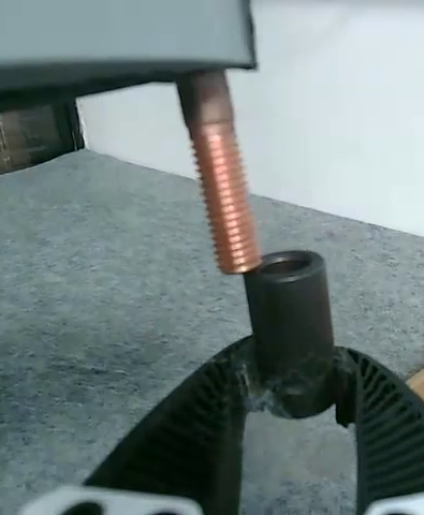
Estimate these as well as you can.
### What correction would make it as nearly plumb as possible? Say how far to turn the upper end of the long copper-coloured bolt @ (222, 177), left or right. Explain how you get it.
Ends: upper (197, 74); lower (244, 272)
Axis, lower to upper (right, down, forward): (-0.22, -0.98, -0.01)
Up: (-0.10, -0.88, -0.46)
Result: turn it right by 8 degrees

